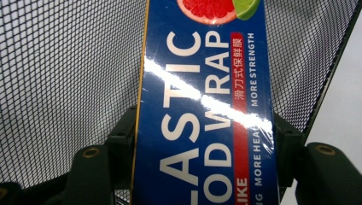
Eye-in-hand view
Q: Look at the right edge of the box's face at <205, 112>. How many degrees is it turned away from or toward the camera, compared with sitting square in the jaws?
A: 4 degrees toward
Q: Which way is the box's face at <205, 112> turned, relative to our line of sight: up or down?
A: up
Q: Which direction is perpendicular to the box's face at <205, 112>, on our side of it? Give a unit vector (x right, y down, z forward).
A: [-0.06, -0.23, -0.97]
